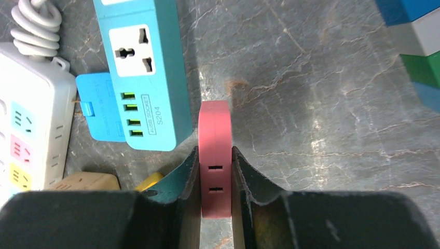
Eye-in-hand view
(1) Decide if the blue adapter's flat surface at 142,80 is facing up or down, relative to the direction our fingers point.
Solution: Up.
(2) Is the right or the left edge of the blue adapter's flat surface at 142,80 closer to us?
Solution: Right.
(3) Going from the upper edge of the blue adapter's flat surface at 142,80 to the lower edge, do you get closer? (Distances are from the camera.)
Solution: No.
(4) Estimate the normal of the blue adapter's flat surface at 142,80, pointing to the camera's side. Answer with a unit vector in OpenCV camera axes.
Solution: [-0.29, 0.32, -0.90]
